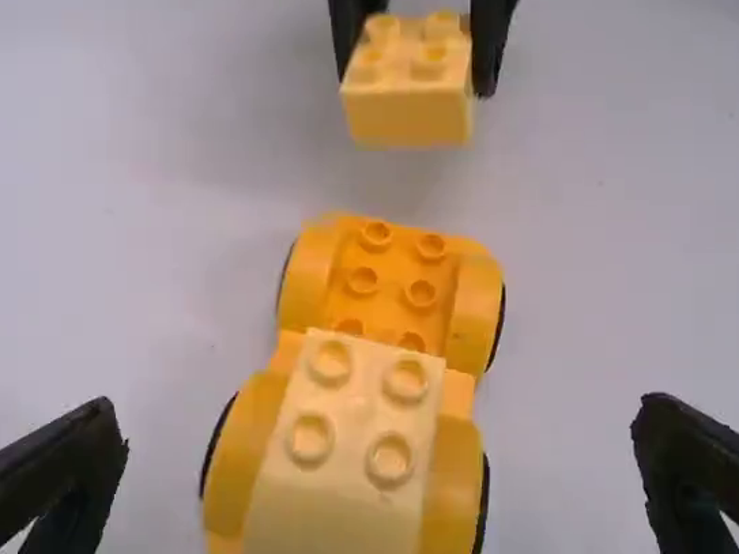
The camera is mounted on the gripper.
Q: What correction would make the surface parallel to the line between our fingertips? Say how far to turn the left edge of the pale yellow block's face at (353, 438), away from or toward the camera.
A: turn it away from the camera by 2°
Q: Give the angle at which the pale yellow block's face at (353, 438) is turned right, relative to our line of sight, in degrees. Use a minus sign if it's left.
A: 0
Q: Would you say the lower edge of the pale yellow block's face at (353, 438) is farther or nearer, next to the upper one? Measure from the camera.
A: nearer
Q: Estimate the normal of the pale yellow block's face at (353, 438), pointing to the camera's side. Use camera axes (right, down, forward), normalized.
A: (0.02, -0.52, -0.86)
